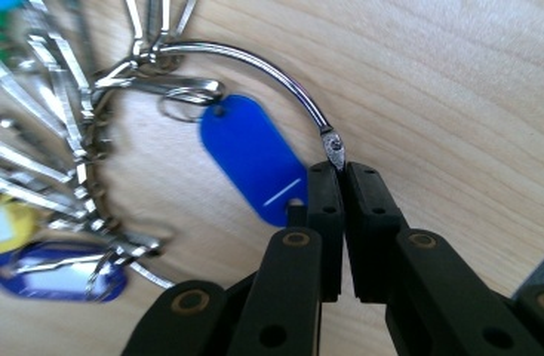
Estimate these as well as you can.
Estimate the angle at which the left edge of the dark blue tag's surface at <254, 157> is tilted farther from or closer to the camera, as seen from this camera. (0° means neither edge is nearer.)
farther by 6 degrees
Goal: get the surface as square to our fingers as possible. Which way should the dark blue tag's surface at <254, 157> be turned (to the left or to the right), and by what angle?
turn it left by 4 degrees
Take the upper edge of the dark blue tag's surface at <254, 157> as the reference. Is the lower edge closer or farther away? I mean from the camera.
farther away
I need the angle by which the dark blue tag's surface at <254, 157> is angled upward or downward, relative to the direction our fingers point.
down by 3 degrees
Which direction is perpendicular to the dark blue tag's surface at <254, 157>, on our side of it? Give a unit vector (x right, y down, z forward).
x=-0.05, y=0.35, z=-0.94
